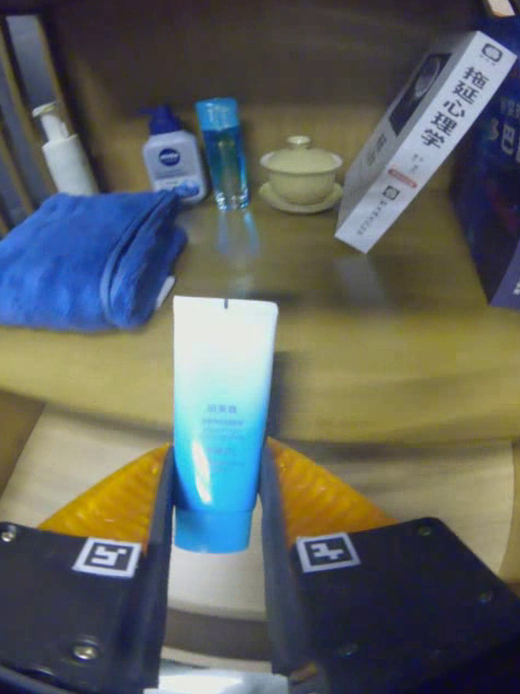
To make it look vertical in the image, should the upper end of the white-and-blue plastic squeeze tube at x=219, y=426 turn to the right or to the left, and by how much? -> Turn it left by 3 deg.
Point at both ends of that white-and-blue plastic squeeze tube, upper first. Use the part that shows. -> x=225, y=297 and x=212, y=553
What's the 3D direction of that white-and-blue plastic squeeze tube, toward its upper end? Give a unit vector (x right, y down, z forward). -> (0.04, -1.00, -0.06)
